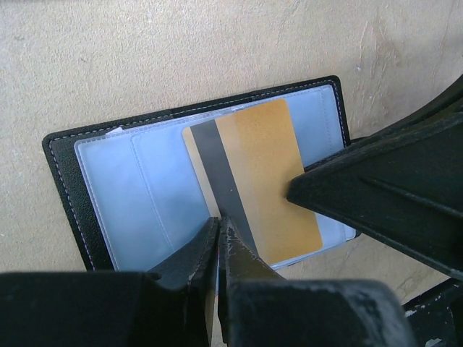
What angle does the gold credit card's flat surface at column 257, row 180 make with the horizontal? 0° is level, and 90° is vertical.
7 degrees
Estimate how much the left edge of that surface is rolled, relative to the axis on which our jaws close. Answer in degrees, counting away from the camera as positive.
-12
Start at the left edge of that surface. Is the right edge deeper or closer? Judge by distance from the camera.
Deeper
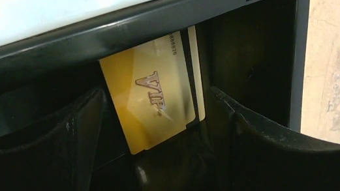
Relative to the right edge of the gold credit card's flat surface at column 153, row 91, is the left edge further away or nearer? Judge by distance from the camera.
Nearer
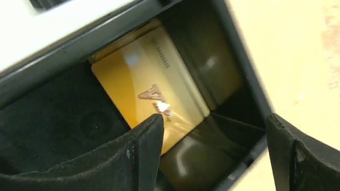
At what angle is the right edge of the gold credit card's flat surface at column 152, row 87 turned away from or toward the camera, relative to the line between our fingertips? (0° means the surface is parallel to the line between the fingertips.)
Away from the camera by 35 degrees
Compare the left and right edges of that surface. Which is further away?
The right edge
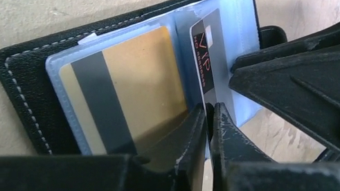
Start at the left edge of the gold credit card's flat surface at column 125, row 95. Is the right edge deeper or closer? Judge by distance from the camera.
Deeper
